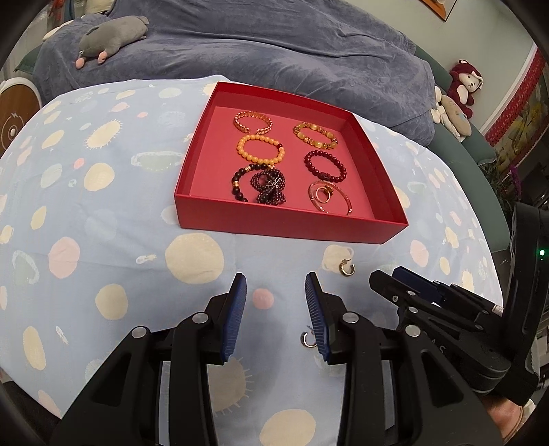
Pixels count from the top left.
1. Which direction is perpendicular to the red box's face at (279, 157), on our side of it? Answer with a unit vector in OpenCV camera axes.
x=0.26, y=-0.50, z=-0.83
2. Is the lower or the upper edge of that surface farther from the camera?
upper
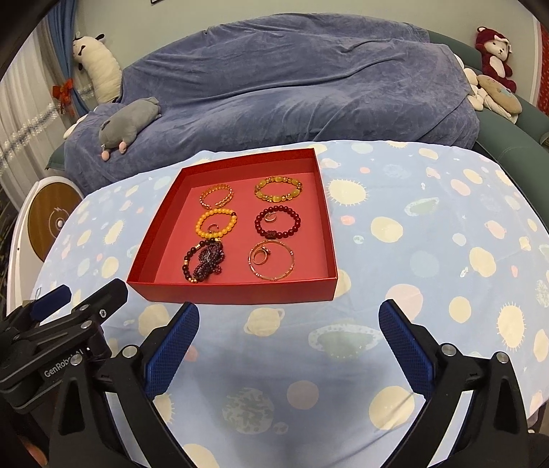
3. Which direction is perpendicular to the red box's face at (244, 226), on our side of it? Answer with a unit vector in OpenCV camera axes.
x=-0.15, y=-0.64, z=-0.75
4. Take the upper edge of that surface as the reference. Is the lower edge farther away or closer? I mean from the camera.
closer
